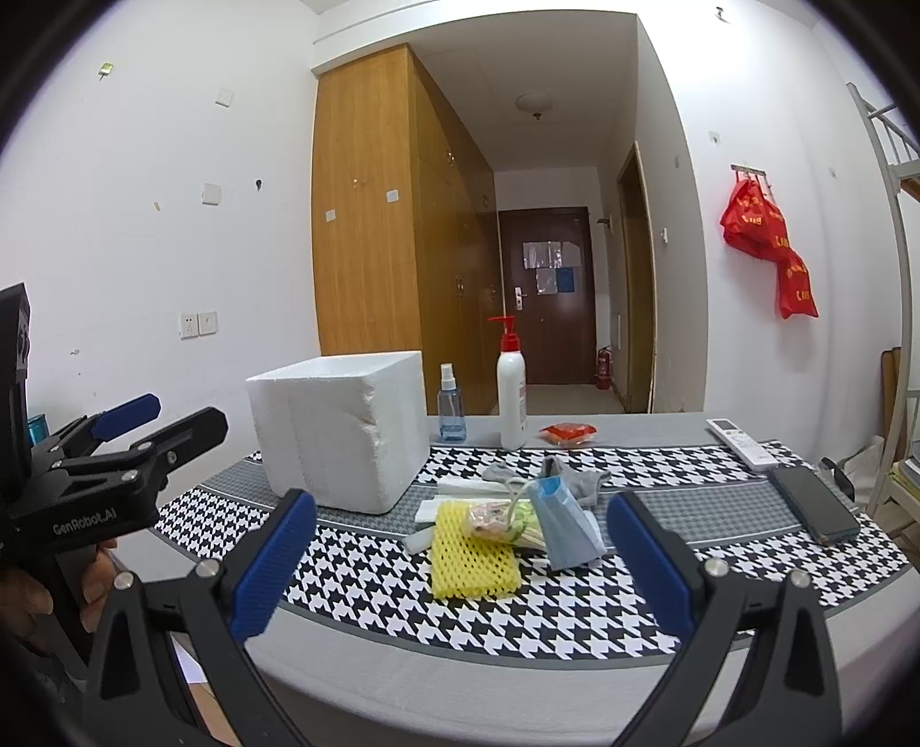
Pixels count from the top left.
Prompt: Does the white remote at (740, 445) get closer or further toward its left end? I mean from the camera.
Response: Further.

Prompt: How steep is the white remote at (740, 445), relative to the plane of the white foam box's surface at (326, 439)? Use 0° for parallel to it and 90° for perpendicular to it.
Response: 87 degrees.

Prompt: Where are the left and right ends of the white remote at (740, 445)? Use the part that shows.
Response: (709, 416) and (770, 474)

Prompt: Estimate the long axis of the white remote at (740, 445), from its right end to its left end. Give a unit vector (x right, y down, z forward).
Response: (0.24, -0.22, 0.95)

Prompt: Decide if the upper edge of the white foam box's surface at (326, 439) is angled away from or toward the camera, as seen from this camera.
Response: Toward.

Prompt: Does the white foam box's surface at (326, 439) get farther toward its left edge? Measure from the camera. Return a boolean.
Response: True

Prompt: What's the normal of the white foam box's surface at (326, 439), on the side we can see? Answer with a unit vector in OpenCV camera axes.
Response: (-0.20, 0.19, -0.96)

